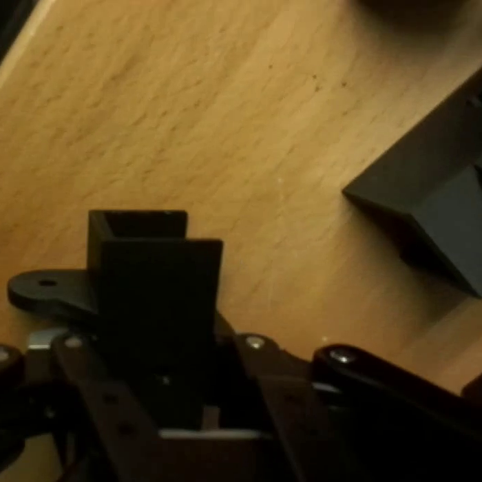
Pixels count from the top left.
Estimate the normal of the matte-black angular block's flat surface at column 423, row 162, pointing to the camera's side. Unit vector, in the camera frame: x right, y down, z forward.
[-0.60, -0.63, -0.49]
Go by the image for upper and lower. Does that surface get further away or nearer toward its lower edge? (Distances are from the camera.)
nearer
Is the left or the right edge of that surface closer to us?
right
